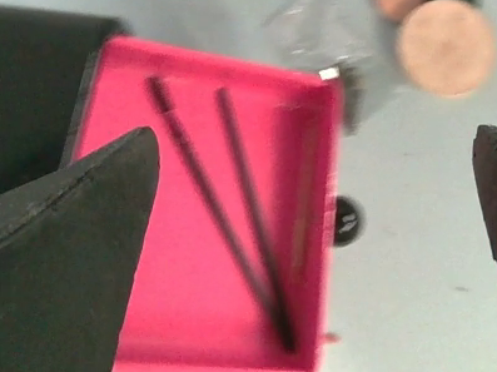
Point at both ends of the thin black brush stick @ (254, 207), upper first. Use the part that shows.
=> (220, 88) and (291, 337)
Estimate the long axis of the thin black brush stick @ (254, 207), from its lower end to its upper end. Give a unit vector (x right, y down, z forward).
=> (-0.29, -0.95, 0.08)
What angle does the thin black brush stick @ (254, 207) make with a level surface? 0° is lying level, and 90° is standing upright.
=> 6°.
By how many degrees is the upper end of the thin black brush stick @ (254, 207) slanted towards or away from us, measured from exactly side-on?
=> Away by 3°.
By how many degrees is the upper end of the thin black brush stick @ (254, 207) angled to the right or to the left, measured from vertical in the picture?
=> Left by 16°.
